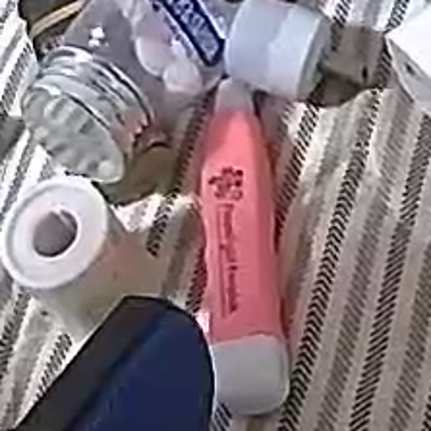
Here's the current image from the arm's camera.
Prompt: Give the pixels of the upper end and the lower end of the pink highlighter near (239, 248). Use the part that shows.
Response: (232, 82) and (253, 414)

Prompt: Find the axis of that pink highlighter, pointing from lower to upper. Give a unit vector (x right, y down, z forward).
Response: (-0.02, -0.83, 0.55)

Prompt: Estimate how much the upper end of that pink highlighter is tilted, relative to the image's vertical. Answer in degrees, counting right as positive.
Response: -4

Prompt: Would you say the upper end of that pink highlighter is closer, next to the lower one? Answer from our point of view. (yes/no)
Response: no

